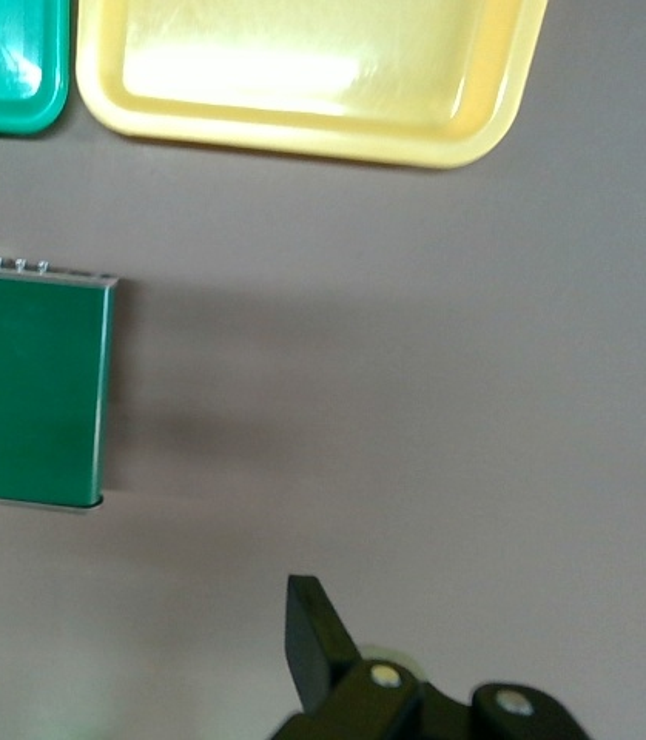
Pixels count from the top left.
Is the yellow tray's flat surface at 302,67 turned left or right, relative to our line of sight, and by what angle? 8° right
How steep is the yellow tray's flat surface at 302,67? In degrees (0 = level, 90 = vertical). 1°
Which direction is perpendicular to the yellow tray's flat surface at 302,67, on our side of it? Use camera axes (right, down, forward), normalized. (0.18, 0.31, -0.93)
